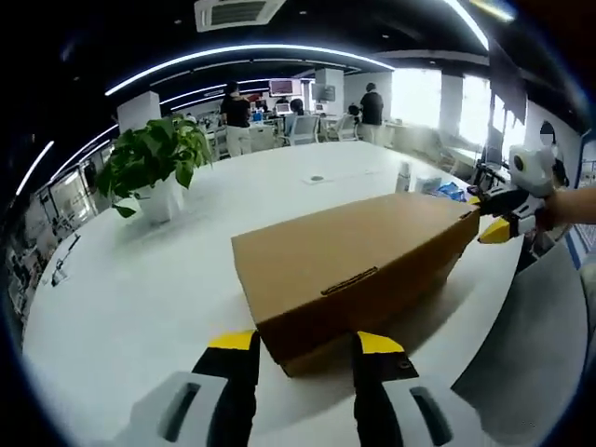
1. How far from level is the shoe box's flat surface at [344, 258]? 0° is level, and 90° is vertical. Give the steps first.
Normal (right, down, forward): [-0.16, -0.93, -0.32]
Up: [-0.07, -0.83, -0.56]
Result: 16°.
